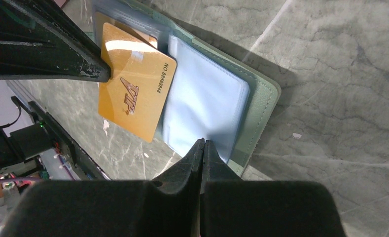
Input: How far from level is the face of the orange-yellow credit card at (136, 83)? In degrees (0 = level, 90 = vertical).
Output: 16 degrees
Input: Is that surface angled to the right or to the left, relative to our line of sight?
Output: left
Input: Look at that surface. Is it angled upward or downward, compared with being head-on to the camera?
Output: down
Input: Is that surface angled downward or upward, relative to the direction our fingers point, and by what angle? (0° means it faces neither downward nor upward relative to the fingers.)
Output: up by 17 degrees
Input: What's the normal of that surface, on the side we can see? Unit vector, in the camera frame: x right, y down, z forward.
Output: (-0.44, 0.51, -0.74)
